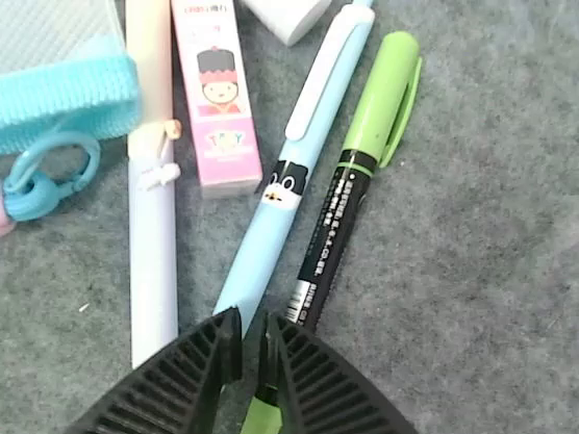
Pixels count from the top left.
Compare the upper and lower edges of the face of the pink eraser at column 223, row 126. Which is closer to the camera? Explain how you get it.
Normal (right, down, forward): x=0.15, y=-0.17, z=-0.97
Result: Lower.

